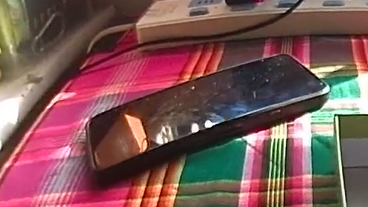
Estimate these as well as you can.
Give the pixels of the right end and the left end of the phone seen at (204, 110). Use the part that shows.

(325, 75) and (87, 155)

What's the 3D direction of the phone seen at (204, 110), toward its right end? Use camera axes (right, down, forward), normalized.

[0.95, -0.28, 0.12]

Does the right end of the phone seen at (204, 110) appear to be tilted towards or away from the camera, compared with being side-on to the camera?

away

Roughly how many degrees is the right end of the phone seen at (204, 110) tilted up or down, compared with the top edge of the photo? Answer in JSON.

{"direction": "up", "degrees": 18}

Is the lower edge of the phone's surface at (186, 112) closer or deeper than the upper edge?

closer

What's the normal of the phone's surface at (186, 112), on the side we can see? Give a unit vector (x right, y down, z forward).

[-0.20, -0.85, -0.49]

